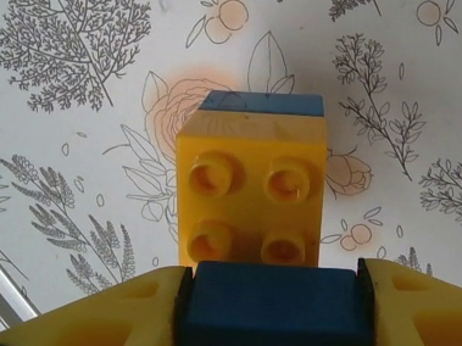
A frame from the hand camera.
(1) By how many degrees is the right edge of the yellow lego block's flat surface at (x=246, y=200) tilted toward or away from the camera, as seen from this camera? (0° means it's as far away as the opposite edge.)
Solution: 7 degrees toward
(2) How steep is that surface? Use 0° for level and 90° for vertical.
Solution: 5 degrees
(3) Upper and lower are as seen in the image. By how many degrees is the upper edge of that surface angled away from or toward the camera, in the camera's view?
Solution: 23 degrees toward
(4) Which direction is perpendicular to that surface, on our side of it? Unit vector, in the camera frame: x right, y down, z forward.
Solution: x=-0.14, y=0.33, z=-0.93
